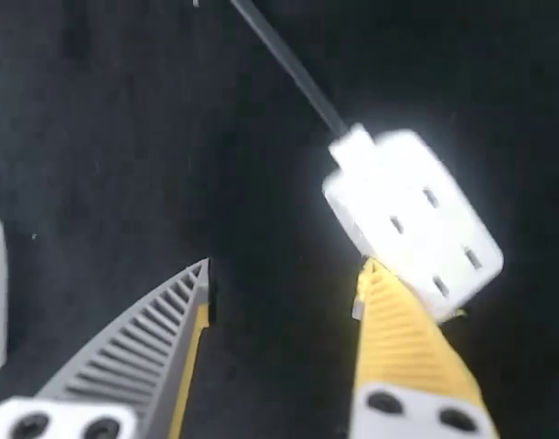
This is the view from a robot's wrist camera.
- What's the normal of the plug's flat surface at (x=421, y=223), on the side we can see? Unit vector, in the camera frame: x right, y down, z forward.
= x=0.07, y=0.06, z=-1.00
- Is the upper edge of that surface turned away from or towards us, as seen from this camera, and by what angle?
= 4° towards us
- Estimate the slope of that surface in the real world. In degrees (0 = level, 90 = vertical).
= 4°
